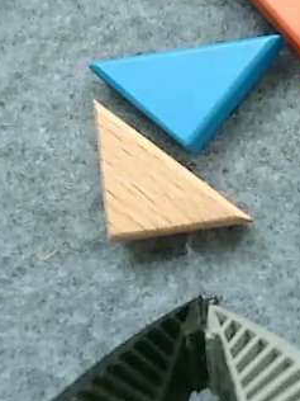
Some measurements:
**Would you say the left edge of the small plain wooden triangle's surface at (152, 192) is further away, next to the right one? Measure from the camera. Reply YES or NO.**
YES

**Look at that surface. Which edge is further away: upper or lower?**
upper

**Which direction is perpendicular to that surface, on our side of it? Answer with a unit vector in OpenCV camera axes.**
(-0.29, -0.14, -0.95)

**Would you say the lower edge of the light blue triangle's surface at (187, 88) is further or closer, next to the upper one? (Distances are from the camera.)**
closer

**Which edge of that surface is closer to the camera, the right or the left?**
right

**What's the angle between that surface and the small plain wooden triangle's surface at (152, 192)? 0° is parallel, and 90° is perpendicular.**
1°

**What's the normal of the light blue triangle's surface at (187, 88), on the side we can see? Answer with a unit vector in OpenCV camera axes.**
(-0.31, -0.14, -0.94)

